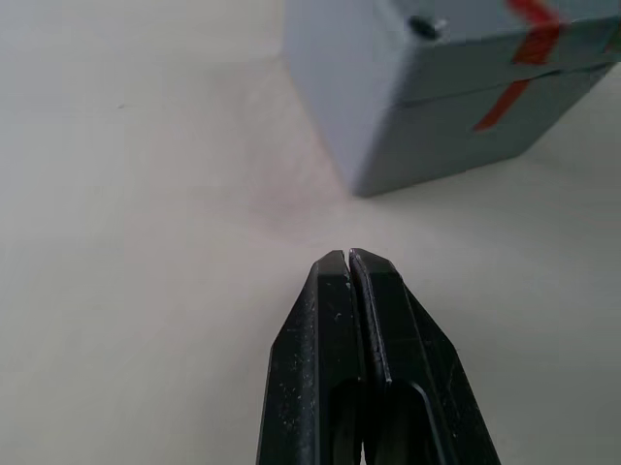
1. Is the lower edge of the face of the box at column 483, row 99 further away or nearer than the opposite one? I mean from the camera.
Further away
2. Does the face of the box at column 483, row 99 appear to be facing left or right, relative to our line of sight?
Right
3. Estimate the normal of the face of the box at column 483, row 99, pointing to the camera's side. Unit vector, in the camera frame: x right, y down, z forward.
(0.30, 0.88, -0.36)
